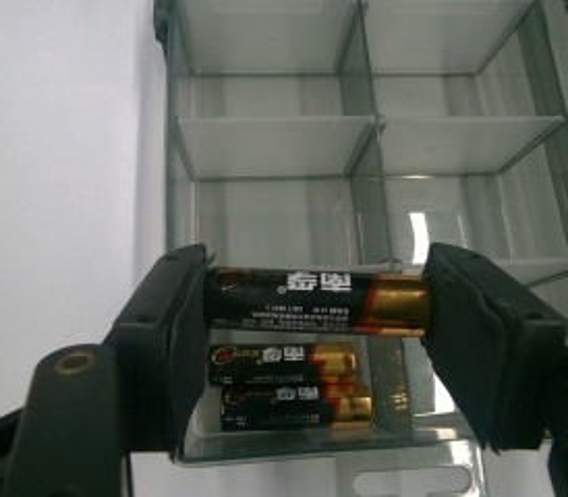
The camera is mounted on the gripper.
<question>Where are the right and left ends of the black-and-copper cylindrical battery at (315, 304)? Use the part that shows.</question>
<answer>(430, 308) and (205, 300)</answer>
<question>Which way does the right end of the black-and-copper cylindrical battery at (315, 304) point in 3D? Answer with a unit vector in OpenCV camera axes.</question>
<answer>x=1.00, y=0.03, z=0.00</answer>
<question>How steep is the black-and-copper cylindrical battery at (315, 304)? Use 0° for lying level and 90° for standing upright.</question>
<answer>4°</answer>
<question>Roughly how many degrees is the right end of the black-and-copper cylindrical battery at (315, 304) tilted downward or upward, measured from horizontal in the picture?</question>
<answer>2° down</answer>
